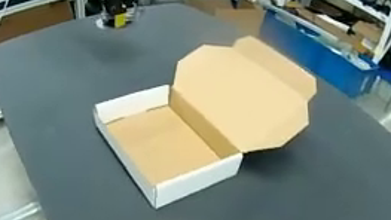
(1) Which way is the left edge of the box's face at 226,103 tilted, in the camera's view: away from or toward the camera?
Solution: away
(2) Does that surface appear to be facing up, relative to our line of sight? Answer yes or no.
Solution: yes
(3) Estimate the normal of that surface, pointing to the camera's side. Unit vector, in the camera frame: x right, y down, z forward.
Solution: [-0.27, -0.59, -0.76]
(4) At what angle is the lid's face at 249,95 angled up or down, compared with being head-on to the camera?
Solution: up by 40°
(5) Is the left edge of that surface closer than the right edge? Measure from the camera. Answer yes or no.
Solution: no
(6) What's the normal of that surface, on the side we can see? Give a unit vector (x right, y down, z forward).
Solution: [-0.27, -0.60, -0.75]
